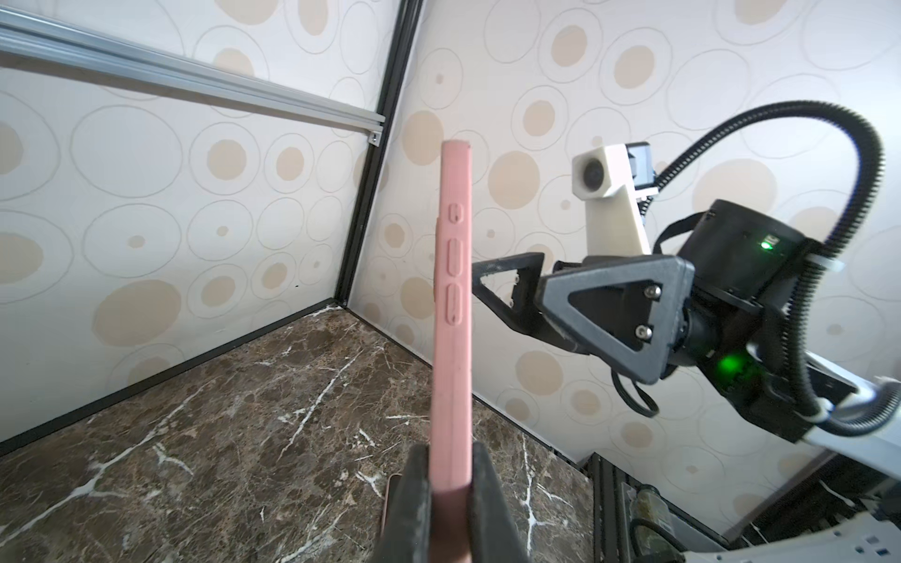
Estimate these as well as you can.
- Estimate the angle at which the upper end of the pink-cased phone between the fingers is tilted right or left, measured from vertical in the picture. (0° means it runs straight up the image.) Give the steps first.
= Ends: upper (458, 140); lower (446, 561)
Result: Right by 2 degrees.
